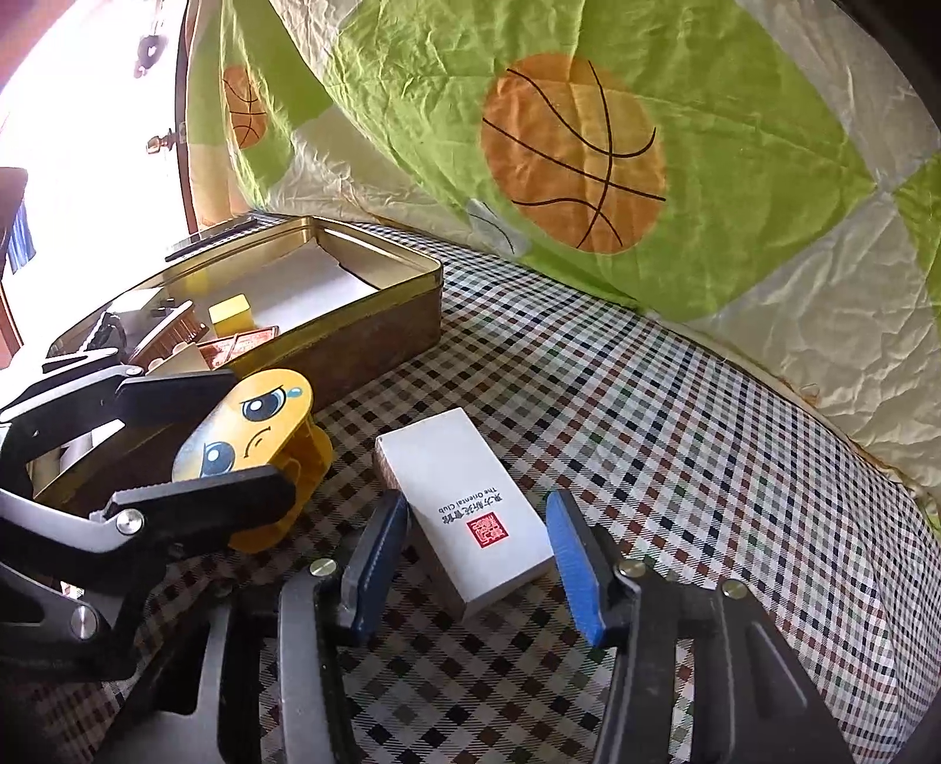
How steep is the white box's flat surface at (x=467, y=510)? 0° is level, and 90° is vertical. 2 degrees.
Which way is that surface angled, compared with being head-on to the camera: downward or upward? Up.
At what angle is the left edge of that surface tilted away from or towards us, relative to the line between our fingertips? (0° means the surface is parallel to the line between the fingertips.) Towards by 6 degrees.
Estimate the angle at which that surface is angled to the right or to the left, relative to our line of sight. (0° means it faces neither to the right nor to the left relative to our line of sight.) Right by 5 degrees.
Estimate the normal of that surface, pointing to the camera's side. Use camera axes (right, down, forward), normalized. (0.10, -0.72, -0.69)
